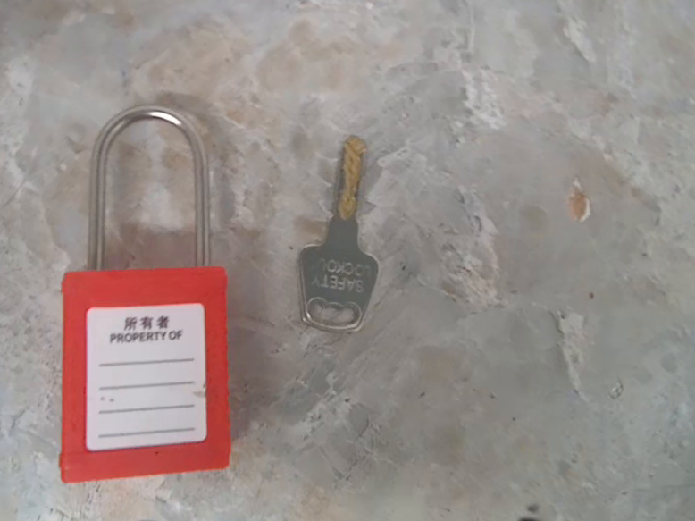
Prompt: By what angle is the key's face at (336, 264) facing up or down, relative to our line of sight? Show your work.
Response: Normal (right, down, forward): (0.21, -0.06, -0.98)
Result: up by 3 degrees

